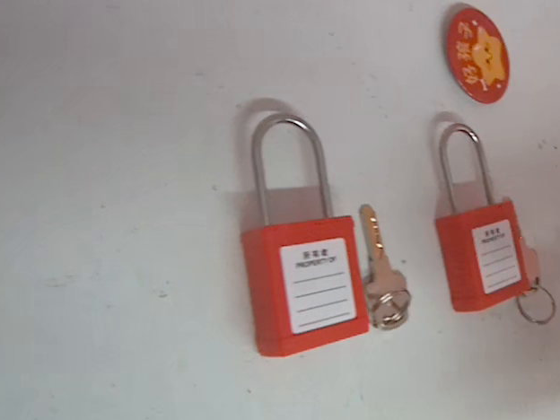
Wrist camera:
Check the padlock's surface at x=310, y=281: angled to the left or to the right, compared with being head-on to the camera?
Right
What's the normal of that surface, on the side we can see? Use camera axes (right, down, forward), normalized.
x=0.43, y=-0.14, z=-0.89
